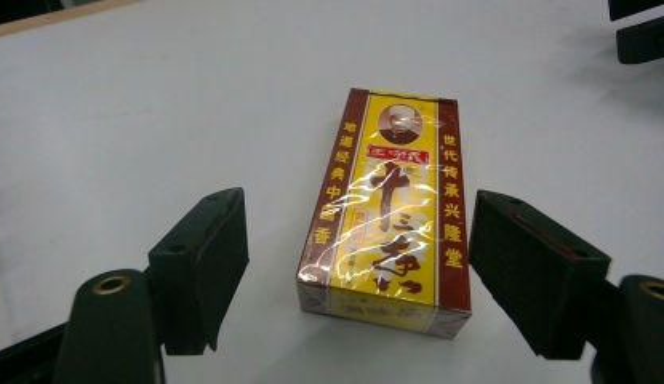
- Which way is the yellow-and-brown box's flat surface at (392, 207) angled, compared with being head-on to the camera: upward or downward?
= Up.
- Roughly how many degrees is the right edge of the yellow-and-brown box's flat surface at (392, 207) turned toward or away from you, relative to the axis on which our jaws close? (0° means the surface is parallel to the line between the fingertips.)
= 0°.
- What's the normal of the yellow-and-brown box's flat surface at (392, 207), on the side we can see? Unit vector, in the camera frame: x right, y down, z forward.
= (0.02, -0.66, -0.75)
